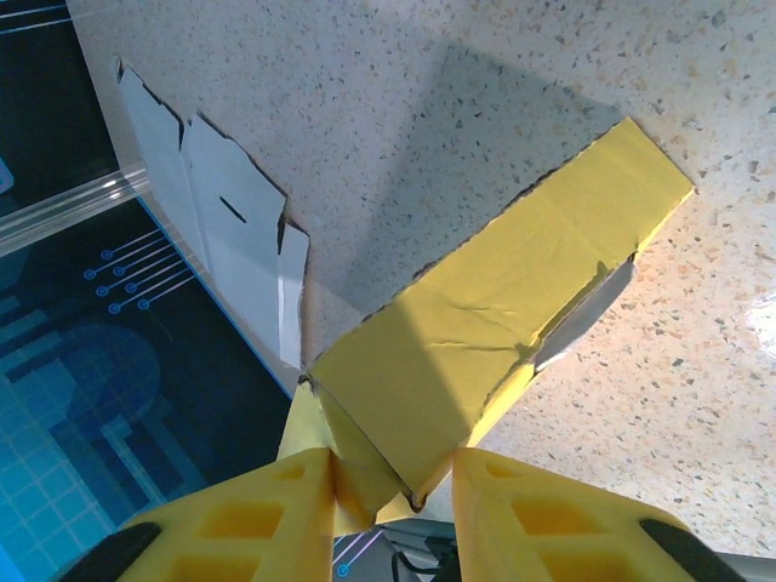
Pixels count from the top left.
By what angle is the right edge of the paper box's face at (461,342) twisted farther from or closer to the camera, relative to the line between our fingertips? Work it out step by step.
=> Normal (right, down, forward): (0.30, -0.38, -0.88)
Line between the fingertips: (1.00, -0.01, -0.01)
Result: farther by 19 degrees
